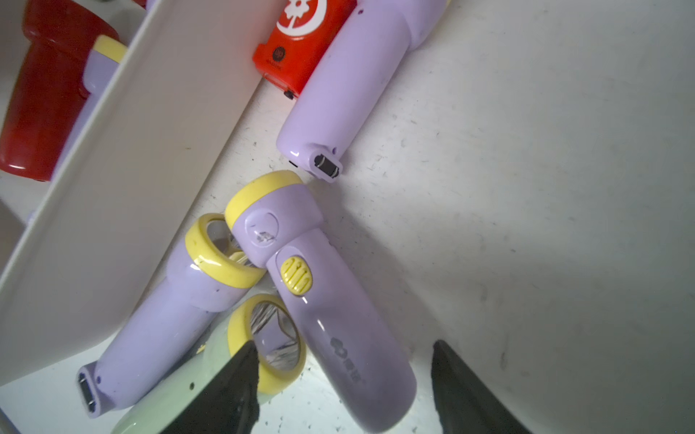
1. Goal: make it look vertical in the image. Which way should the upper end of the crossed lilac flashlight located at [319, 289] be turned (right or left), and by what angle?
Turn it right by 32°
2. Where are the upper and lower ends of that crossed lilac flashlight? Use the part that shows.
[252, 181] and [400, 418]
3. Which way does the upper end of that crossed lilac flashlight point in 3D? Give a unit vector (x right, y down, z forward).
x=-0.58, y=-0.80, z=0.14
